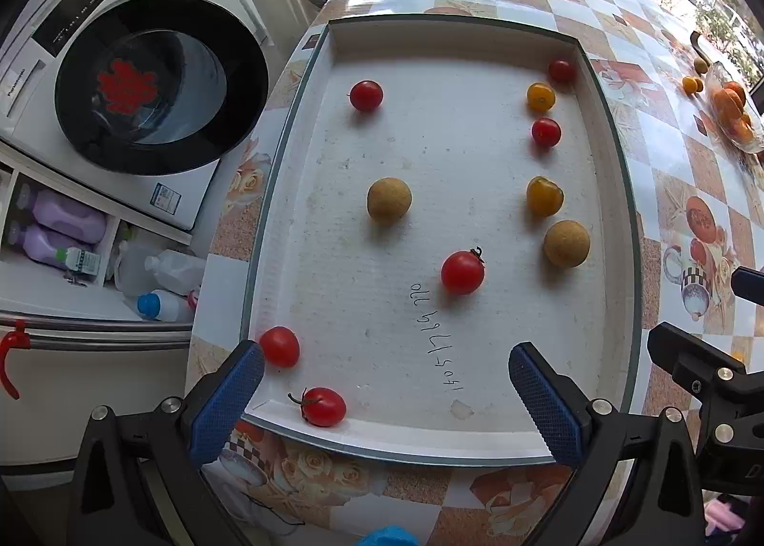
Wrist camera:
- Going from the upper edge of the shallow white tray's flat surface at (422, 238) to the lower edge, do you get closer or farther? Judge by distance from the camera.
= closer
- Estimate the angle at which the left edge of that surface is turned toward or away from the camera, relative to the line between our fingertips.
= 9° away from the camera
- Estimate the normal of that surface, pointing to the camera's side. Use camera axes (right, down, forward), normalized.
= (-0.15, -0.16, -0.98)
